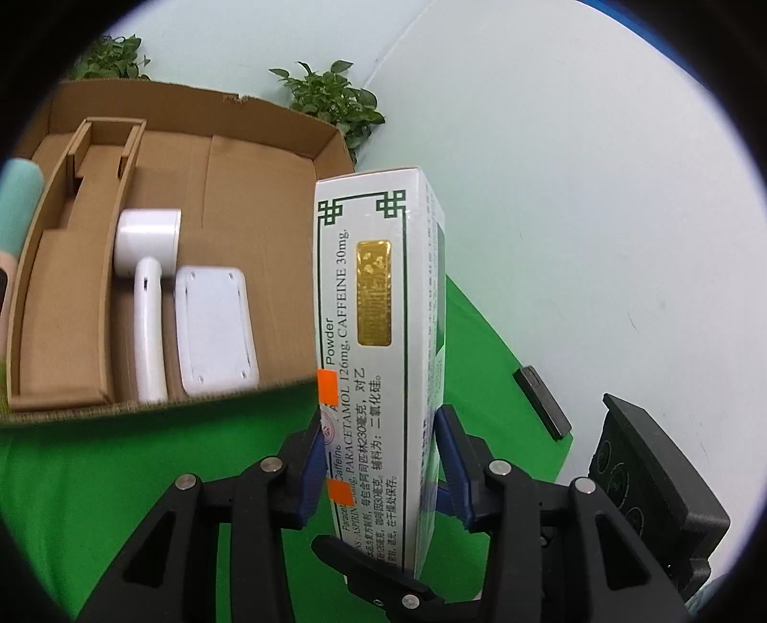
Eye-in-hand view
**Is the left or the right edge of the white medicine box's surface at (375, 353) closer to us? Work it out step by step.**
Normal (right, down, forward): (-0.26, 0.07, -0.96)
Result: Right.

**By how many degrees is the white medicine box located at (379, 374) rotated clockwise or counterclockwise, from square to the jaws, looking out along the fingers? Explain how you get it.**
Ends: upper (375, 167); lower (386, 578)
Axis, lower to upper (right, down, forward): (-0.02, -1.00, -0.07)
Fingers: (0.00, -0.20, 0.98)
Result: Counterclockwise by 2°.

